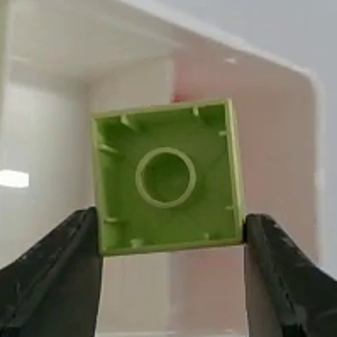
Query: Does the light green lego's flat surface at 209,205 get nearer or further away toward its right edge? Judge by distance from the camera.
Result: Nearer.
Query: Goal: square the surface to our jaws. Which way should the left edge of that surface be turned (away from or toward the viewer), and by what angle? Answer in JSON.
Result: {"turn": "toward", "degrees": 9}
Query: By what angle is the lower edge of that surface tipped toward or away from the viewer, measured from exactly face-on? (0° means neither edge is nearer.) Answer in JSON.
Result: {"direction": "none", "degrees": 0}
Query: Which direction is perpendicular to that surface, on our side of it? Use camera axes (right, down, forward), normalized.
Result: (-0.21, -0.06, -0.98)
